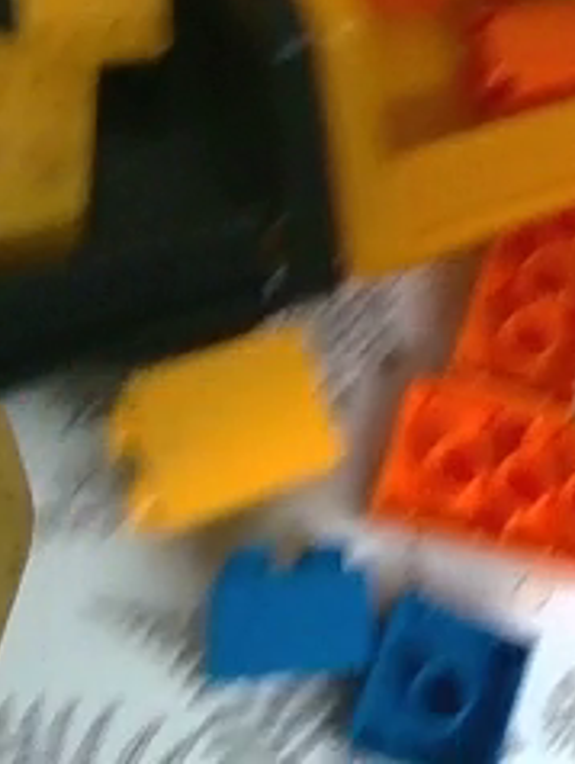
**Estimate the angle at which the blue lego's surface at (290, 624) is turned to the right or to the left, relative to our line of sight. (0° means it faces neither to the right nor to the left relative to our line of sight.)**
to the right by 5 degrees

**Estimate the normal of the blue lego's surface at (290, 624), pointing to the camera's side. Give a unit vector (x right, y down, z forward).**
x=0.08, y=-0.25, z=-0.97

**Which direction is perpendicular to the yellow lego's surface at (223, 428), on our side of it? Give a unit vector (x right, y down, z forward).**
x=0.07, y=-0.20, z=-0.98

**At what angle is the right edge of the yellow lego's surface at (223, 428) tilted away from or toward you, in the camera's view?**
away from me by 2 degrees

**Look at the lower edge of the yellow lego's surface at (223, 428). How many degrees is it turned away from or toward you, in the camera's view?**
toward me by 10 degrees

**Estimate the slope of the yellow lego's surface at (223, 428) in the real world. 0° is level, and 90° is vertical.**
1 degree

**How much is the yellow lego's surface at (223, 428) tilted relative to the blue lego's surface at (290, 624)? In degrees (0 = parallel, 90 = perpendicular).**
3 degrees

